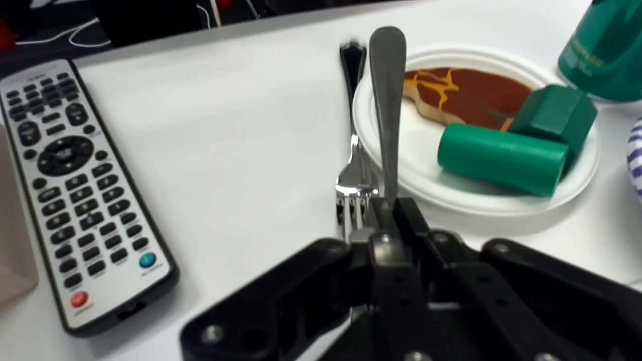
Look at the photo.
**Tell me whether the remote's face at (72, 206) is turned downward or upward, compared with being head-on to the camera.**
Up

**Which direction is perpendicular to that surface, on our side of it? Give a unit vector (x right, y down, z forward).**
x=0.01, y=-0.58, z=-0.81

